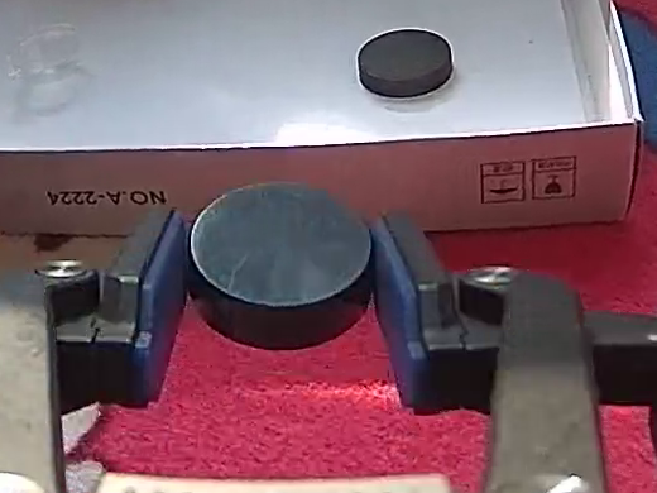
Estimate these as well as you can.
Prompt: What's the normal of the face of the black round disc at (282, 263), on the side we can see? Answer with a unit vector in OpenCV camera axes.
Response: (-0.02, -0.72, -0.69)

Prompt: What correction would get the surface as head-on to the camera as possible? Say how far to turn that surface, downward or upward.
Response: Turn it 45 degrees downward.

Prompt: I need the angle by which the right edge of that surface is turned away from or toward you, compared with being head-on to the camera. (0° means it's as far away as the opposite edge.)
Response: 4 degrees toward me.

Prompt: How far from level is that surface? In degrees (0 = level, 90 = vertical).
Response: 6 degrees.

